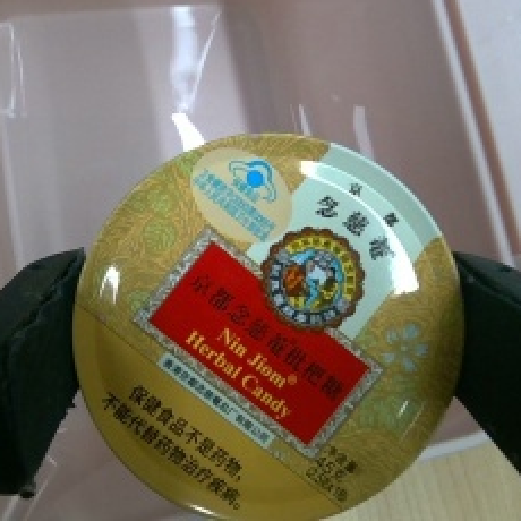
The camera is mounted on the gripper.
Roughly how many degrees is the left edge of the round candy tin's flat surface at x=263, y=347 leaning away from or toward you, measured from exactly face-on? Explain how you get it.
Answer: Normal (right, down, forward): (0.11, 0.05, -0.99)
Result: toward by 7°
